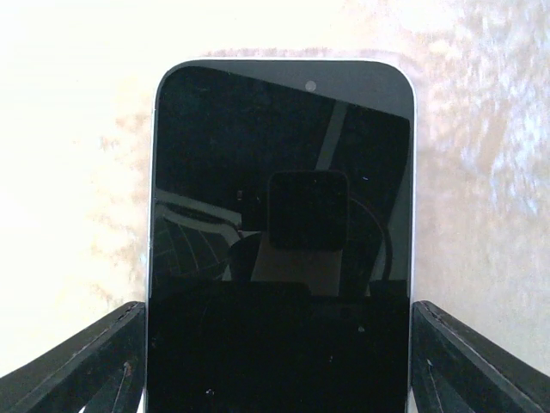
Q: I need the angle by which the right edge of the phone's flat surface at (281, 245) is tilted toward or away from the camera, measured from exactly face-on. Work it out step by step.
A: Normal (right, down, forward): [-0.03, -0.04, -1.00]
Result: 1 degree toward the camera.
